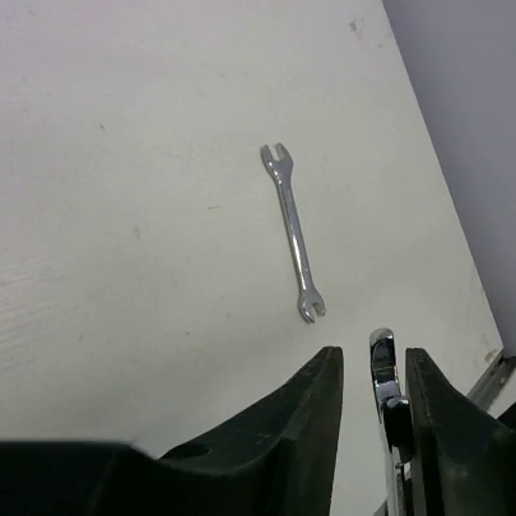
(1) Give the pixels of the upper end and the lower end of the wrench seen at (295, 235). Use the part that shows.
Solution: (274, 144) and (315, 322)
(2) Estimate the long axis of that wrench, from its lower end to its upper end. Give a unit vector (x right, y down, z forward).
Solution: [-0.20, -0.96, 0.20]
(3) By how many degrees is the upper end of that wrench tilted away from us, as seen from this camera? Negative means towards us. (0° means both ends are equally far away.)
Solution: 13
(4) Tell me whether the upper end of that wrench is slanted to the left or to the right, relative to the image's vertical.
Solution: To the left.
